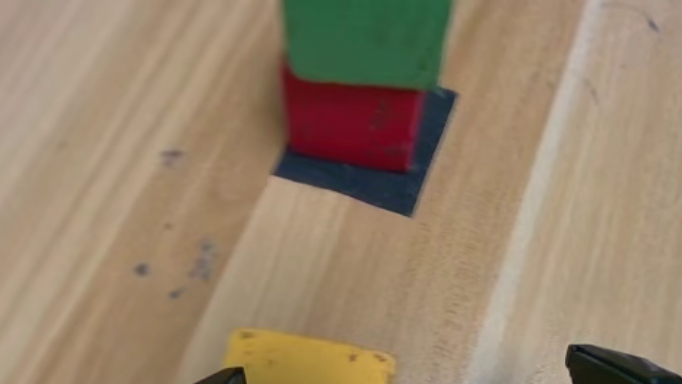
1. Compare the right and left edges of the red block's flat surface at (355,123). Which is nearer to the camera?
right
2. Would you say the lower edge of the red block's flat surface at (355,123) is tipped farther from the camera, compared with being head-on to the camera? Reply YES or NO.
YES
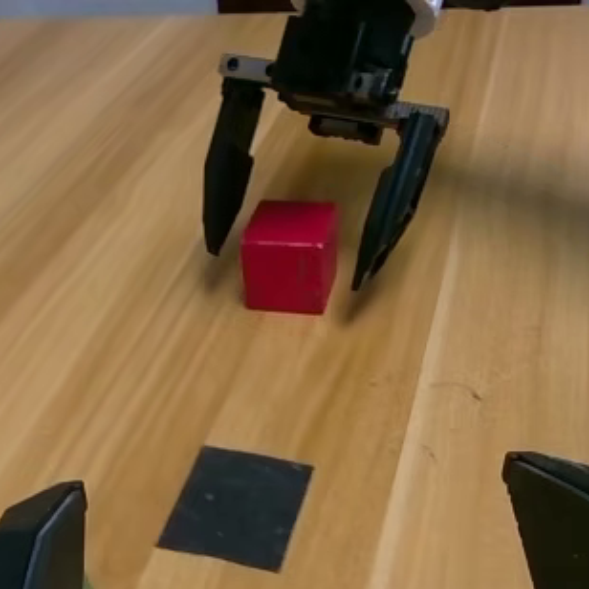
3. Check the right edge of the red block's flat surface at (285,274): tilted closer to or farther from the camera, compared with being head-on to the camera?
closer
